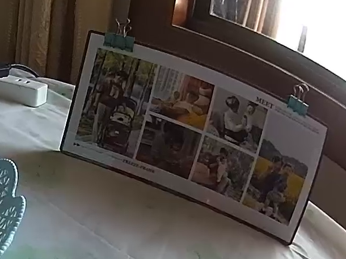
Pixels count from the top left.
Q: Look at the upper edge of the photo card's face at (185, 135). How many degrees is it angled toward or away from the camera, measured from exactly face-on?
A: 0 deg.
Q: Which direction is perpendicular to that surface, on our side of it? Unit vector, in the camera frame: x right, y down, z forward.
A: (0.07, -0.01, -1.00)
